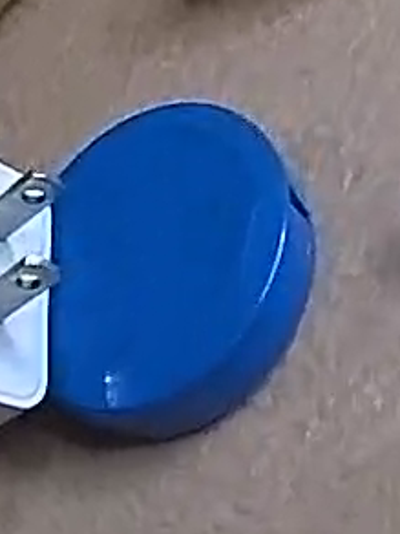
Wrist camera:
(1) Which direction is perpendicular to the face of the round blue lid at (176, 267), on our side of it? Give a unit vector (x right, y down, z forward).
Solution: (-0.42, -0.43, -0.80)
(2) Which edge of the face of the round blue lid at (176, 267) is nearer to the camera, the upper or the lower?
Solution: The lower edge
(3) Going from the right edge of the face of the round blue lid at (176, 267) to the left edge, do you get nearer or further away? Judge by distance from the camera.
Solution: Further away
